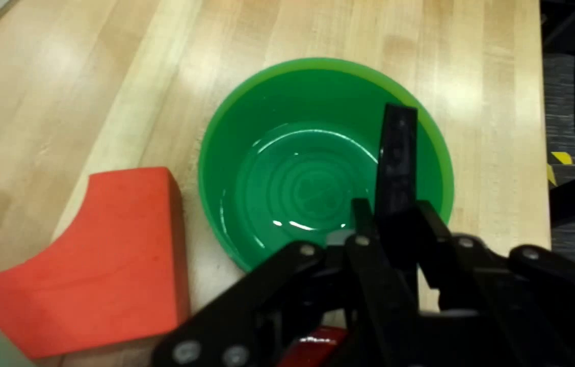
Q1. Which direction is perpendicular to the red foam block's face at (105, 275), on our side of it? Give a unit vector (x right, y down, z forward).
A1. [0.06, -0.31, -0.95]

